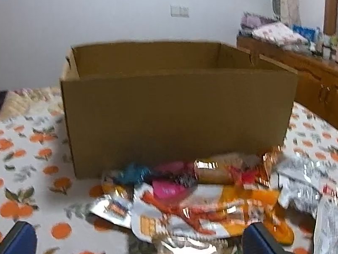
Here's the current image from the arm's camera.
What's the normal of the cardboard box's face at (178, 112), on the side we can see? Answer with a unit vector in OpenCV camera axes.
[0.31, 0.48, -0.82]

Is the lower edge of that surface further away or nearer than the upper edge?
further away

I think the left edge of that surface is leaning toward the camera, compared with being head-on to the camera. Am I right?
yes

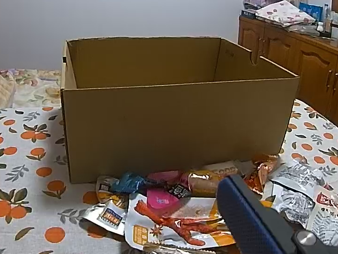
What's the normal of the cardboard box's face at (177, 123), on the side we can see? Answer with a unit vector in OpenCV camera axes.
[0.31, 0.52, -0.80]

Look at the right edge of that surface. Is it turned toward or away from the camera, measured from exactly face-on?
away

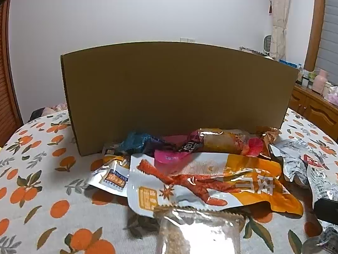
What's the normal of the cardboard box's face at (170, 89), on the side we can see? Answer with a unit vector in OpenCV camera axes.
[0.28, 0.45, -0.84]

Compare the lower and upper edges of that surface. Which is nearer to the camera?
upper

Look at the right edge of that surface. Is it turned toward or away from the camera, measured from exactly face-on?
away

